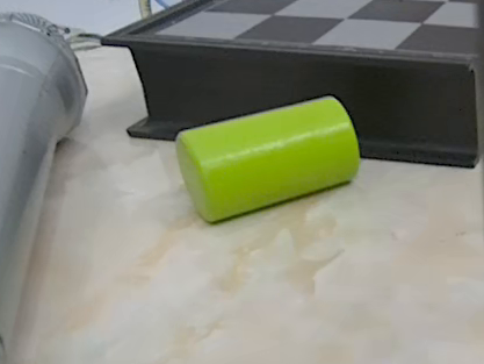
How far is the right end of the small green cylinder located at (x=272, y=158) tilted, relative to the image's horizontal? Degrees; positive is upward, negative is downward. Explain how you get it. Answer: Ends: right (x=355, y=136); left (x=184, y=181)
Result: 15
